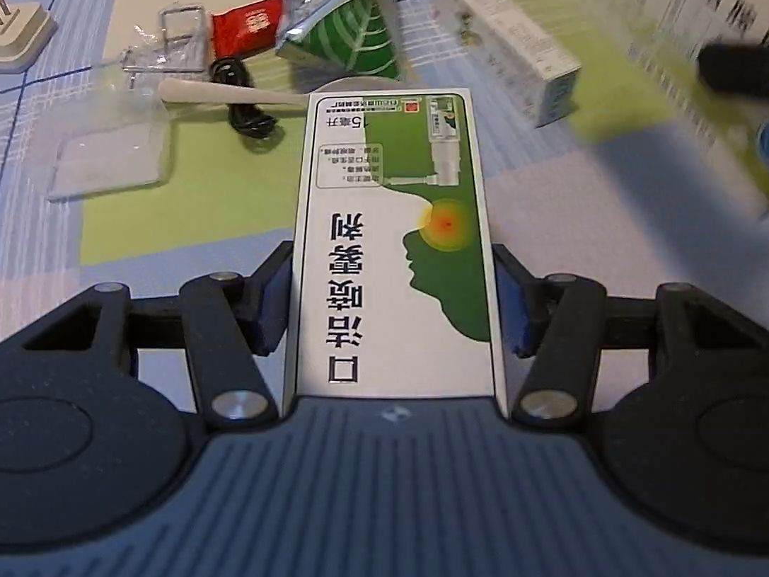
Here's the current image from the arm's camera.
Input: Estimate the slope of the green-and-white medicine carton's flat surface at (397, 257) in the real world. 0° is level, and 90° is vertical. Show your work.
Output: Normal (right, down, forward): [-0.04, -0.41, -0.91]
Up: [-0.02, -0.39, -0.92]
Result: 1 degree
